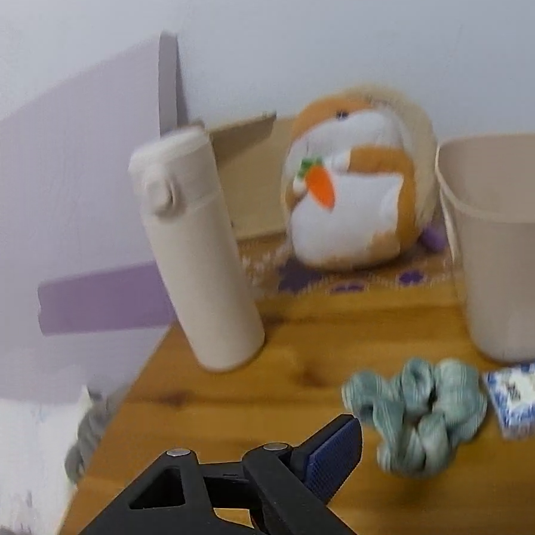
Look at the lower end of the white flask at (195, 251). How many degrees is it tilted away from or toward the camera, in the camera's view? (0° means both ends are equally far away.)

25° away

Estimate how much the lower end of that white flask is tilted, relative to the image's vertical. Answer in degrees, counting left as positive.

-17

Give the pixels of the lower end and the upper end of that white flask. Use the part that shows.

(237, 366) and (166, 134)

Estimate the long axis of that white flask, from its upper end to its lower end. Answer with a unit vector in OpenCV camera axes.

[0.23, 0.85, 0.48]

